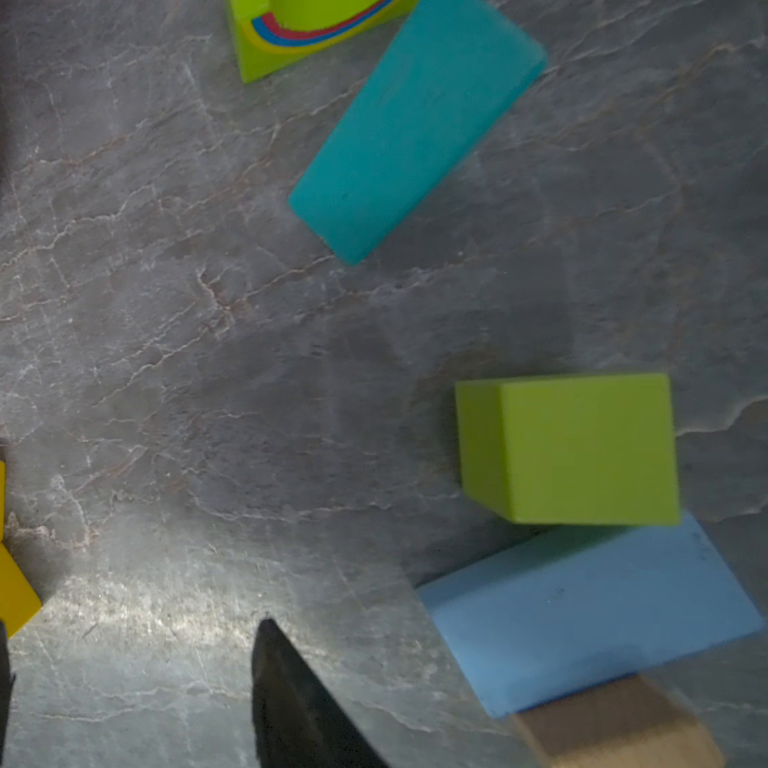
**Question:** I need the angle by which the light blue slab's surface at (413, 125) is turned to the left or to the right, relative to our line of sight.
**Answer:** 19° to the left

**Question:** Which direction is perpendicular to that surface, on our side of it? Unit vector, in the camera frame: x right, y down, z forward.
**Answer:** x=-0.37, y=0.46, z=-0.81

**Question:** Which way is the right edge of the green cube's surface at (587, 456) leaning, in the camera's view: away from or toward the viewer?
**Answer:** away from the viewer

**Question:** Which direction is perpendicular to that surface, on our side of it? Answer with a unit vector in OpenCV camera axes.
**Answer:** x=0.21, y=0.00, z=-0.98

